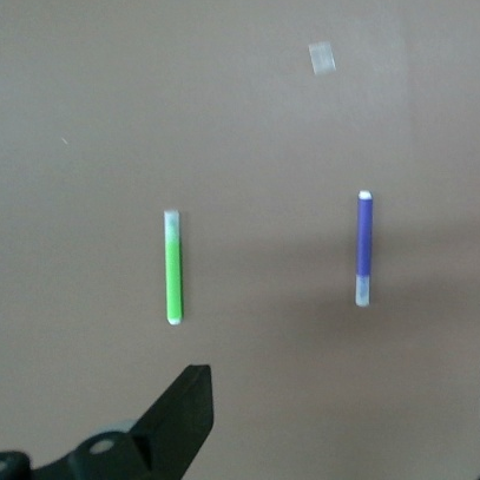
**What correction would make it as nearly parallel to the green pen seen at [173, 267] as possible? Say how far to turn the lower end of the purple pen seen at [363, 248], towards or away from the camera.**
Turn it 3° towards the camera

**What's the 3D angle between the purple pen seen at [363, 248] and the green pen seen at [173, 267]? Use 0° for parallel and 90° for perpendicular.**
4°

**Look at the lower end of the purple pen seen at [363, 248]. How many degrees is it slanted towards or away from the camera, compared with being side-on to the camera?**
15° away

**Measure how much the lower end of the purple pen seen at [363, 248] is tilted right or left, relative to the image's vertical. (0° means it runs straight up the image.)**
3° left

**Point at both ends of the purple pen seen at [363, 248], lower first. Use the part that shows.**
[361, 306] and [366, 191]

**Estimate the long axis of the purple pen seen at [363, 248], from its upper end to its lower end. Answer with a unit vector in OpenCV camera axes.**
[0.01, 0.97, 0.24]

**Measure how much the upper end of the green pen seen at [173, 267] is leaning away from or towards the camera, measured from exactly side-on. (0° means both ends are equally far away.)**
13° towards

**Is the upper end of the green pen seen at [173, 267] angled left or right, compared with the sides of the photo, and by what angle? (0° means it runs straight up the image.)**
1° left

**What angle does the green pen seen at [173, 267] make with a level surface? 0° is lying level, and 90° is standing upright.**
2°

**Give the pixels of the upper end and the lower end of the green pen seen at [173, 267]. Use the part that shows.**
[171, 210] and [174, 325]

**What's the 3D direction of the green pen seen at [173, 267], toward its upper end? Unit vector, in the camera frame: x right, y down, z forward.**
[-0.02, -0.98, -0.18]

